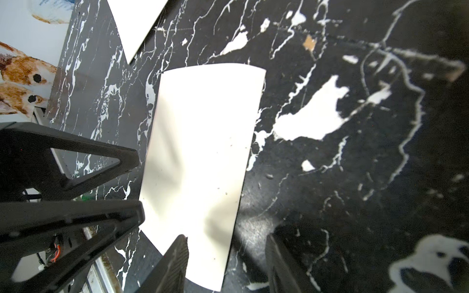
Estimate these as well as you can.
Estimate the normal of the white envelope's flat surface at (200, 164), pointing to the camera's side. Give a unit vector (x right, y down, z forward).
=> [-0.46, -0.09, -0.88]
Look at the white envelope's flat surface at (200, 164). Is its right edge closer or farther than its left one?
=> Closer.
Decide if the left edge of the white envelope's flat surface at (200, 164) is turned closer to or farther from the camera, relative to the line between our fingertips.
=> Farther from the camera.
